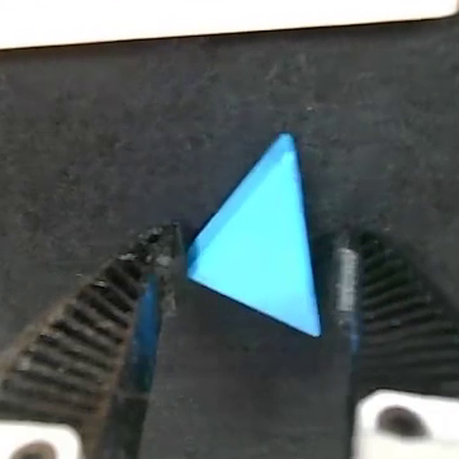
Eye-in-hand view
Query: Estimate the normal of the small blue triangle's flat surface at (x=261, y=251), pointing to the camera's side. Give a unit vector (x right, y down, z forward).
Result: x=-0.23, y=0.46, z=-0.86
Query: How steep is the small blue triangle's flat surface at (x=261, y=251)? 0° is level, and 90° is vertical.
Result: 11°
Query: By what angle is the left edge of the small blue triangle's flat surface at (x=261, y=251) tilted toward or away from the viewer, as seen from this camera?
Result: away by 12°
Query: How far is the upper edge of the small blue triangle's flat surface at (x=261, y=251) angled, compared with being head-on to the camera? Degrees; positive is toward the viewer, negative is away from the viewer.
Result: 30
